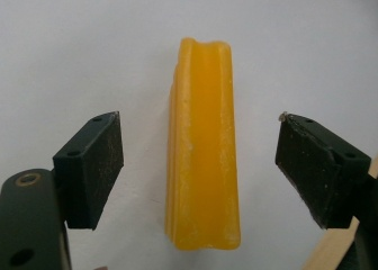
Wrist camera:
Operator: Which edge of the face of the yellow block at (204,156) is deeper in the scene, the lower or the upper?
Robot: The upper edge.
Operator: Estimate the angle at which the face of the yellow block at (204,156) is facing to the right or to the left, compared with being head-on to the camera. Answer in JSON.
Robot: {"direction": "right", "degrees": 12}
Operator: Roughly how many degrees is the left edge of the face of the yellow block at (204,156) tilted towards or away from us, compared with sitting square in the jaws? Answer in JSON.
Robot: {"direction": "towards", "degrees": 8}
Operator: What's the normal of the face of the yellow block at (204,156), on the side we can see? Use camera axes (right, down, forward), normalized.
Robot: [0.15, -0.30, -0.94]
